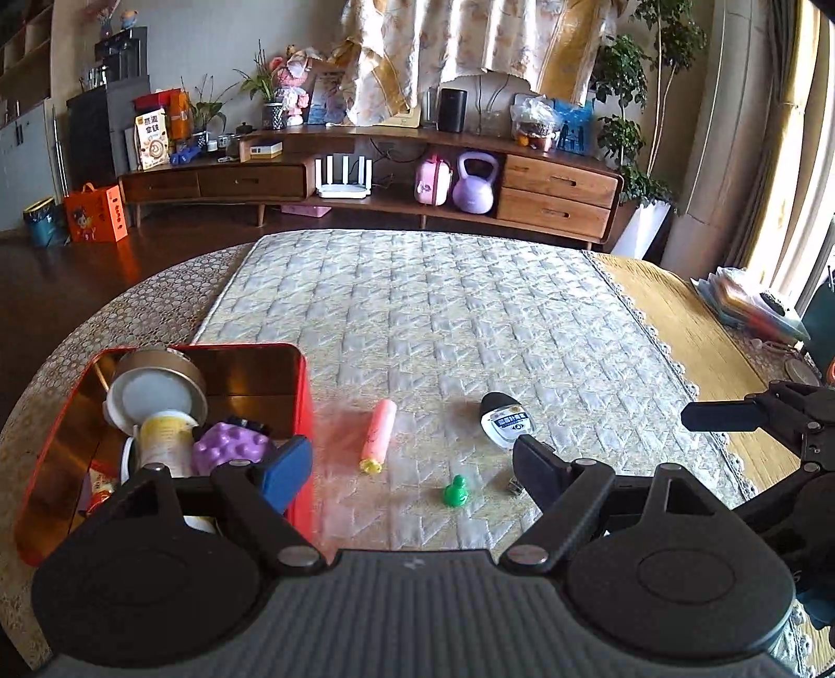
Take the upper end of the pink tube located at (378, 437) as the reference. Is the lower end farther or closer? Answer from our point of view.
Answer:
Closer
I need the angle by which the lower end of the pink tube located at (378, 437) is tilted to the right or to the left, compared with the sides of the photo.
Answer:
14 degrees to the left
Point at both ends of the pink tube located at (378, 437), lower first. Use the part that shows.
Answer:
(369, 474) and (387, 399)
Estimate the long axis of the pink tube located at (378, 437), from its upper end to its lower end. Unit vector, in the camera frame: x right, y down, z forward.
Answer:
x=-0.13, y=0.65, z=-0.75
